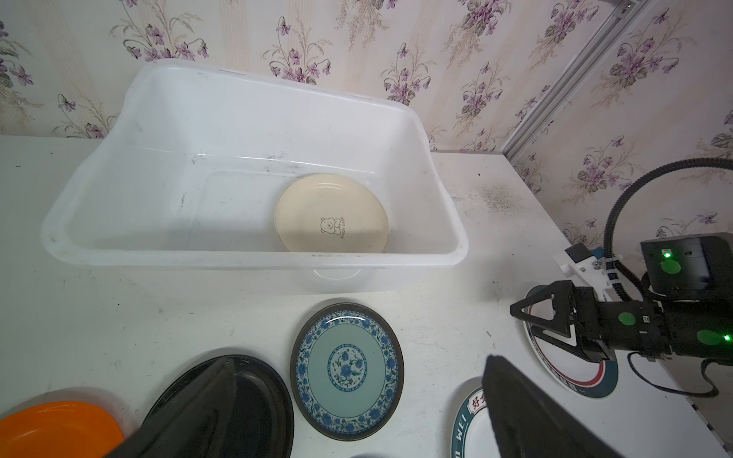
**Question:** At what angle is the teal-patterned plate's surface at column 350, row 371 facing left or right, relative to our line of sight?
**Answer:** right by 12°

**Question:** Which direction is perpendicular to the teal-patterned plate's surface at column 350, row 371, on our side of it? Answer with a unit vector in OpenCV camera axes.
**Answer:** (0.25, -0.55, -0.79)

